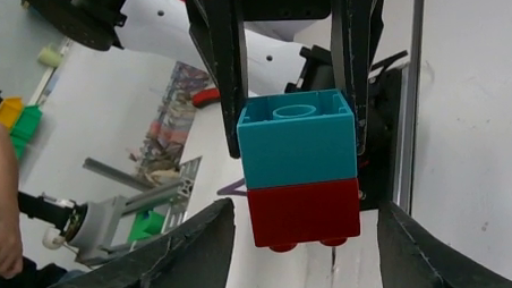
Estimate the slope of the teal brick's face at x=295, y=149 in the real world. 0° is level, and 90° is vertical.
67 degrees
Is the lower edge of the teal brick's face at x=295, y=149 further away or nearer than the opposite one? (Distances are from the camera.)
Further away
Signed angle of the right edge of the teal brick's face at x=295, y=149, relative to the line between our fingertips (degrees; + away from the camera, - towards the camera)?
3
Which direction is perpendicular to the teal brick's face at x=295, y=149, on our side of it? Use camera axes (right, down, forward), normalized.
[-0.10, 0.29, -0.95]
